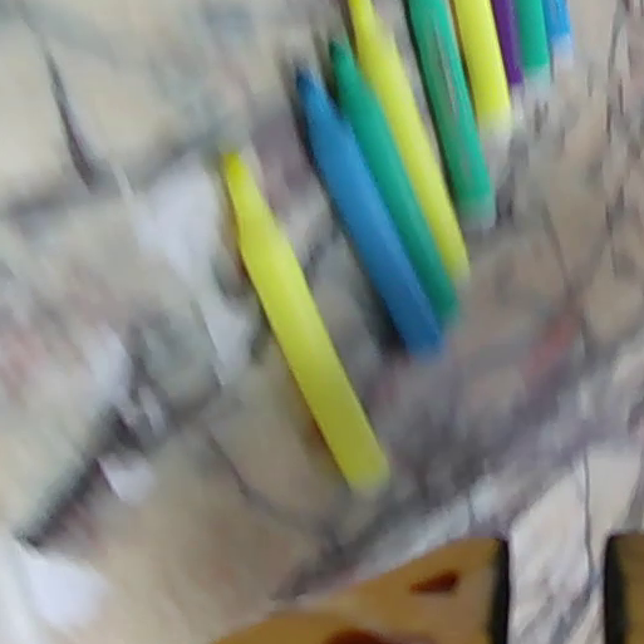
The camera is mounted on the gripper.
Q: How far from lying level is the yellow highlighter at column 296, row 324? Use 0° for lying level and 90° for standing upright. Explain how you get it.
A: Ends: upper column 228, row 154; lower column 373, row 488
Axis, lower to upper (right, down, forward): [-0.35, -0.85, -0.39]
Up: [0.76, 0.00, -0.65]
Result: 1 deg
